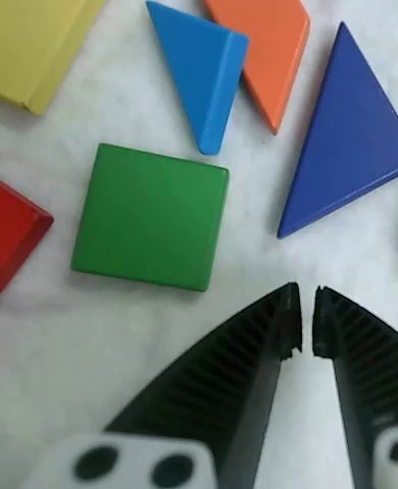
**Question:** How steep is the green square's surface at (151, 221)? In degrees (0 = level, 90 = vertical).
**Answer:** 0°

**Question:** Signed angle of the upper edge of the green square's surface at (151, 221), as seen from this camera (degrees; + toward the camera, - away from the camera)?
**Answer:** -6

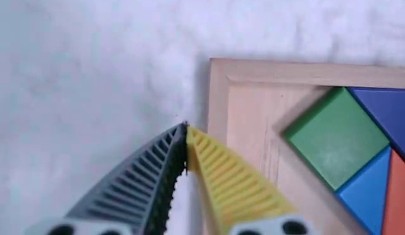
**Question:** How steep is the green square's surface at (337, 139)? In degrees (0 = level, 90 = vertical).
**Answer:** 2°

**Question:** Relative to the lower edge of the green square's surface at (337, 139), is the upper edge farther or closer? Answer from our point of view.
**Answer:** closer

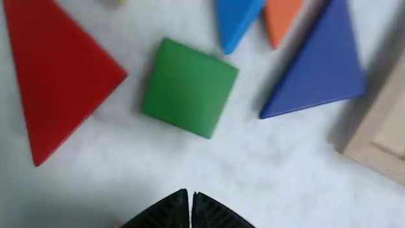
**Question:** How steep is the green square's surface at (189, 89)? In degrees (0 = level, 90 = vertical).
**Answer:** 2°

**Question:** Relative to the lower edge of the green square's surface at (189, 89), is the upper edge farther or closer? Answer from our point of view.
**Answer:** closer

